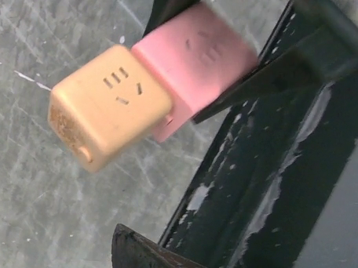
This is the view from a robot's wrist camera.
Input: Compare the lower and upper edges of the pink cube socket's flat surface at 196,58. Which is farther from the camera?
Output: the upper edge
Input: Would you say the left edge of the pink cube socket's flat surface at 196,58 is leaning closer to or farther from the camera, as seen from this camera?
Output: closer to the camera
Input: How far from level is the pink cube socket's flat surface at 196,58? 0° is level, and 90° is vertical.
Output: 8°
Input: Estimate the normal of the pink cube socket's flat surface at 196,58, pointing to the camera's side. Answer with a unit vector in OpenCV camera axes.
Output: (0.38, -0.33, -0.86)
